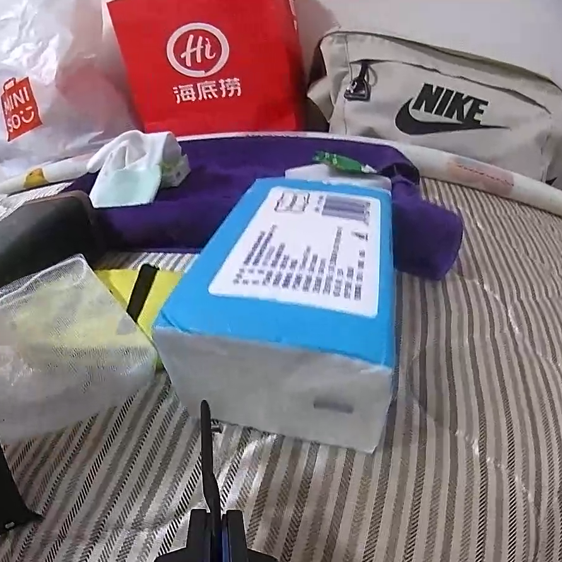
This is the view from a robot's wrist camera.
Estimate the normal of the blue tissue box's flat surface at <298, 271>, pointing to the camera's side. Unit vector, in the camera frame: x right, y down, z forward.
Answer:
(-0.04, -0.81, -0.58)
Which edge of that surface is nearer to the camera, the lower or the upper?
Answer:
lower
